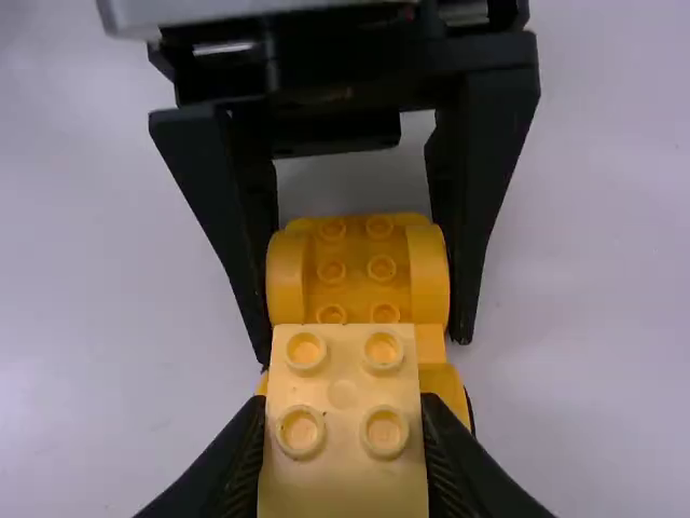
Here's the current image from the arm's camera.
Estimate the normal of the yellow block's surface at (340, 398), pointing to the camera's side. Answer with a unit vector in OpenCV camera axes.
[-0.03, -0.54, -0.84]
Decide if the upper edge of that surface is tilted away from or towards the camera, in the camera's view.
away
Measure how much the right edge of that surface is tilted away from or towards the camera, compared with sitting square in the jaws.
towards by 1°
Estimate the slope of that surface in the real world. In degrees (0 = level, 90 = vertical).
4°
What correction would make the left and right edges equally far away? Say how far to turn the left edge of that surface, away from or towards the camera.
turn it towards the camera by 3°
